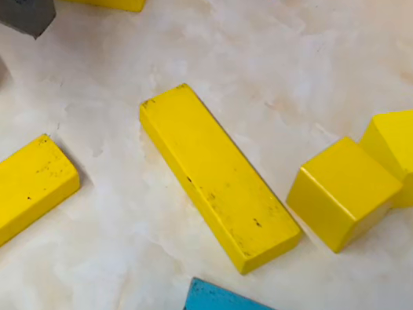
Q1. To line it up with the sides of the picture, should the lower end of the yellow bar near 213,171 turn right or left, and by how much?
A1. Turn it 35° left

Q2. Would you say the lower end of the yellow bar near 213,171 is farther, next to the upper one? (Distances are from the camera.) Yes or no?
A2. No

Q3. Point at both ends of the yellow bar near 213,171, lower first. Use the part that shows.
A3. 275,258 and 157,92

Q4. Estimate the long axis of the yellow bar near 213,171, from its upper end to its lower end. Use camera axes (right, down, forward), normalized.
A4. x=0.54, y=0.73, z=-0.41

